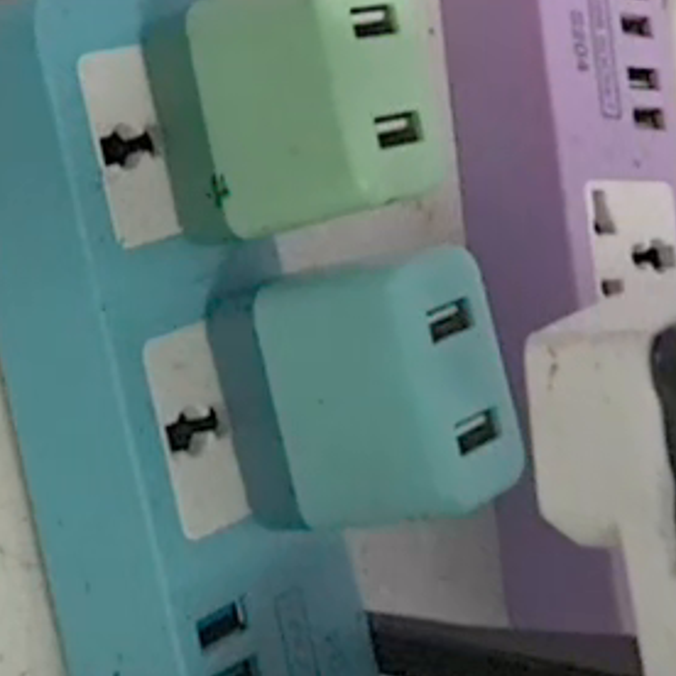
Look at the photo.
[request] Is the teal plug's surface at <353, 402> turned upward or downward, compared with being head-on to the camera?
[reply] downward
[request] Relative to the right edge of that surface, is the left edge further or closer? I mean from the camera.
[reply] further
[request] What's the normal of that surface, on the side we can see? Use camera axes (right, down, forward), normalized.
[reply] (-0.63, 0.23, -0.74)
